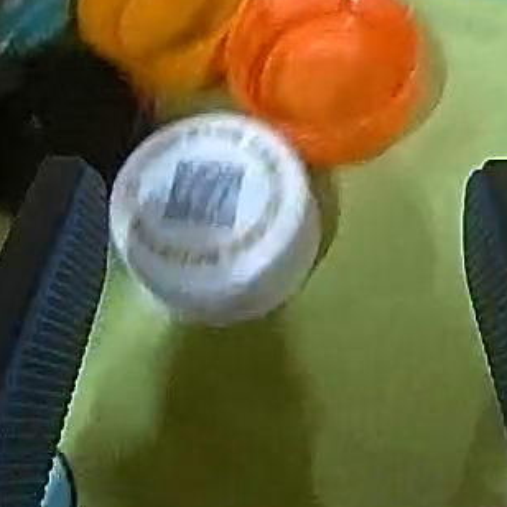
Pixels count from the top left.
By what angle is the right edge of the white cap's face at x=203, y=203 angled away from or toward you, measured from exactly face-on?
14° toward me

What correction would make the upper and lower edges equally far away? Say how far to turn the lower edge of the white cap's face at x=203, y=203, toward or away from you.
turn it 26° away from me

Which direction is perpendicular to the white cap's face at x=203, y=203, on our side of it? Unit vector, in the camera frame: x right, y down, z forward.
x=-0.18, y=-0.38, z=-0.90

